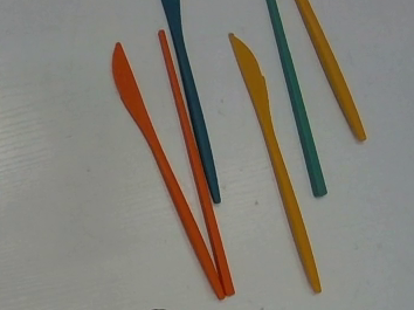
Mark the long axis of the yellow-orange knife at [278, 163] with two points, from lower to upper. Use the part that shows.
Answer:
[316, 292] and [238, 30]
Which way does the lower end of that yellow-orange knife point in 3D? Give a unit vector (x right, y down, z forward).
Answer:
x=0.30, y=0.94, z=-0.14
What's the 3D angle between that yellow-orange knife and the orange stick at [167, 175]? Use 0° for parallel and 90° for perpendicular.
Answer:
8 deg
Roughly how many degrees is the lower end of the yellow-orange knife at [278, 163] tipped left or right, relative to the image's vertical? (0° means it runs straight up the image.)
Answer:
Right by 17 deg
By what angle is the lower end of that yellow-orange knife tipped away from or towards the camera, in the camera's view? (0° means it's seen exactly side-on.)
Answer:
Towards by 5 deg
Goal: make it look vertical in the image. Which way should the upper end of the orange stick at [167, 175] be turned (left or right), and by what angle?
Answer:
Turn it right by 24 deg
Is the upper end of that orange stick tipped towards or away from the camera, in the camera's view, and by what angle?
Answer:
Away by 4 deg
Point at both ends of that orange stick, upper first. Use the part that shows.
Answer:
[109, 48] and [223, 298]
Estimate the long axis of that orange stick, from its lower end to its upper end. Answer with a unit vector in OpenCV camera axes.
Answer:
x=-0.42, y=-0.90, z=0.07
